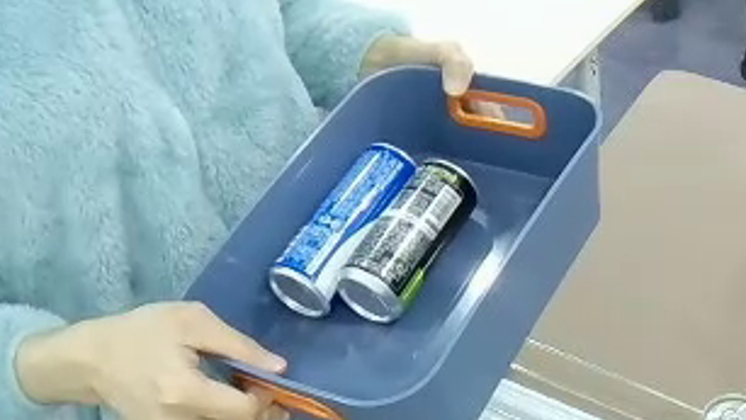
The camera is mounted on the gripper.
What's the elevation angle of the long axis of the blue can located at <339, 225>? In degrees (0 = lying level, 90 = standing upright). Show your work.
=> Ends: lower <284, 303>; upper <397, 148>
Axis, upper to lower (right, down, forward): x=-0.51, y=0.72, z=-0.47
Up: x=-0.23, y=-0.70, z=-0.67
Result: 4°.
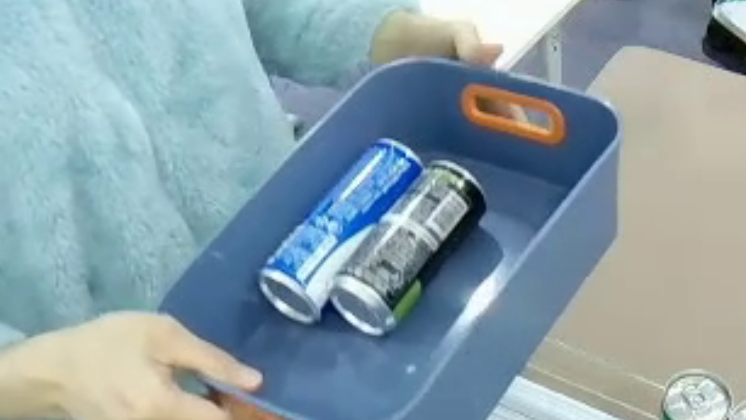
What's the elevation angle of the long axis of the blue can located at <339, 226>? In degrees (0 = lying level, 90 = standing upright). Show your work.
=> Ends: upper <405, 145>; lower <275, 308>
Axis, lower to upper (right, down, forward): x=0.57, y=-0.72, z=0.39
Up: x=-0.19, y=-0.68, z=-0.70
Result: 6°.
